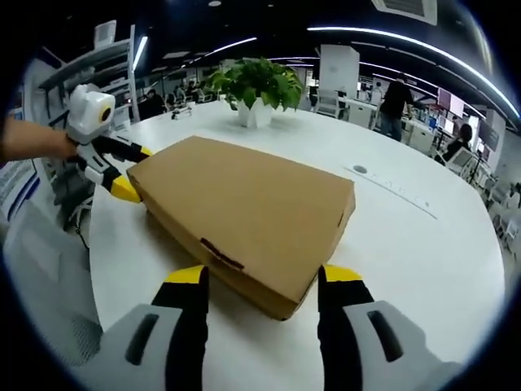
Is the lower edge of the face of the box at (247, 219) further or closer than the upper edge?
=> Closer.
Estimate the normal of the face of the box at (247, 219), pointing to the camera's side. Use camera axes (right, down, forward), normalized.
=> x=-0.04, y=-0.77, z=-0.63
